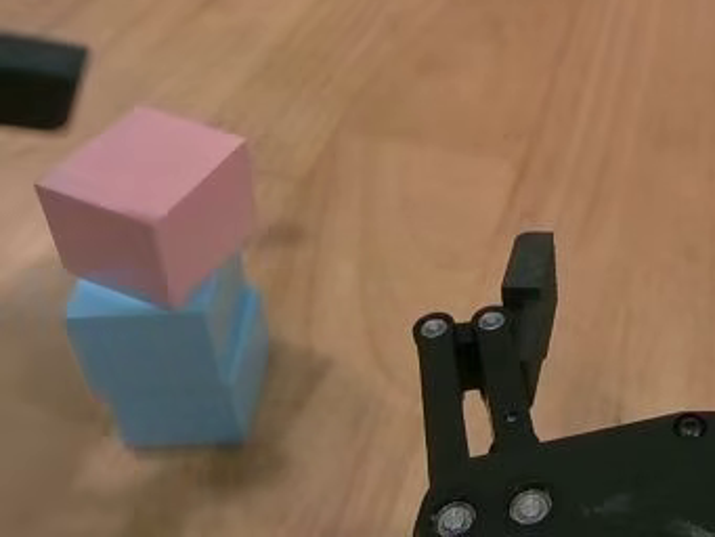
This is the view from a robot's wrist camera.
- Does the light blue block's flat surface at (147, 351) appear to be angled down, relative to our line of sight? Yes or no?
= Yes.
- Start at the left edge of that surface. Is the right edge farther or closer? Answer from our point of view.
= Closer.
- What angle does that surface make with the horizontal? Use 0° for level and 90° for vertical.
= 90°.
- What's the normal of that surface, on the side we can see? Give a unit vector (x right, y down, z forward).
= (-0.08, 0.78, -0.62)
